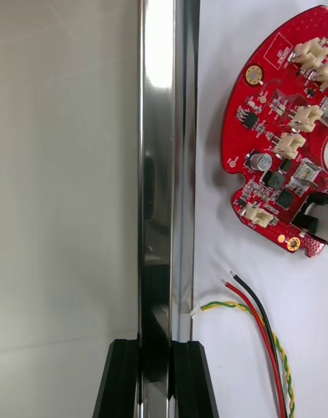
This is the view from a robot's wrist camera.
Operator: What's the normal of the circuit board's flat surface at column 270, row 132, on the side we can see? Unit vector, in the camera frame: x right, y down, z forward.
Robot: [0.16, 0.21, -0.97]
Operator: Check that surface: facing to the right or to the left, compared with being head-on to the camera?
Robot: Right
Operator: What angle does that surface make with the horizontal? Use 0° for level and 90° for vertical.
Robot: 8°
